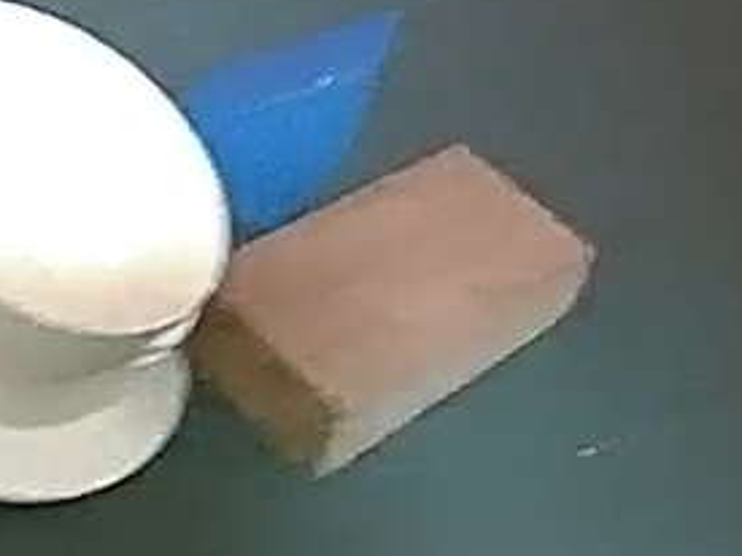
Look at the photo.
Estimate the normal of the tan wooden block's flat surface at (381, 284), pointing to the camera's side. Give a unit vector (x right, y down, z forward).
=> (0.33, -0.71, -0.62)
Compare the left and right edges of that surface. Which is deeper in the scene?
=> Right
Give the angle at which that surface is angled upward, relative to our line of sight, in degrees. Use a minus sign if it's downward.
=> 48
